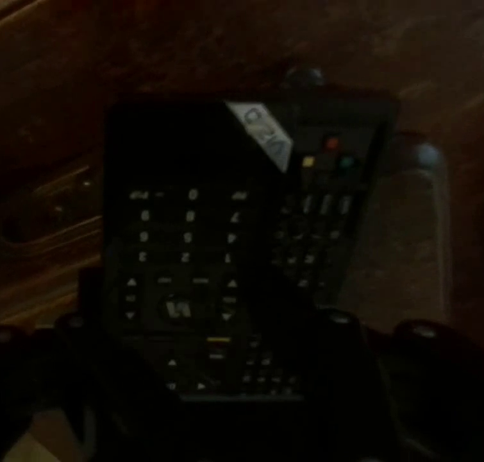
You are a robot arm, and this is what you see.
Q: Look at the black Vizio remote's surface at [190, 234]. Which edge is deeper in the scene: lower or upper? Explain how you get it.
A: Normal (right, down, forward): x=0.29, y=0.51, z=-0.81
Result: lower
